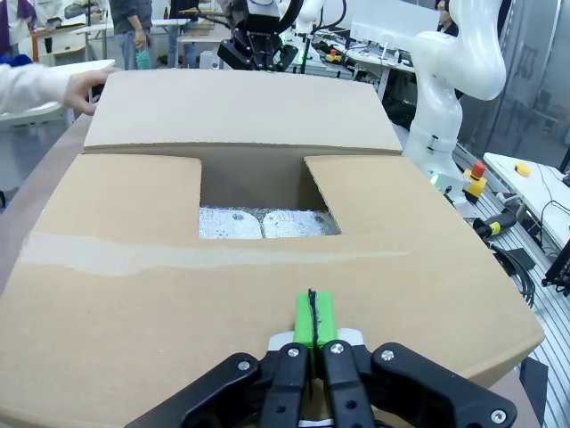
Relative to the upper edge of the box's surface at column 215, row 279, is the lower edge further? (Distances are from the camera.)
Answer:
No
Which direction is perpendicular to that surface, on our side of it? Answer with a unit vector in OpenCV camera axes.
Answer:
[0.13, -0.80, -0.59]
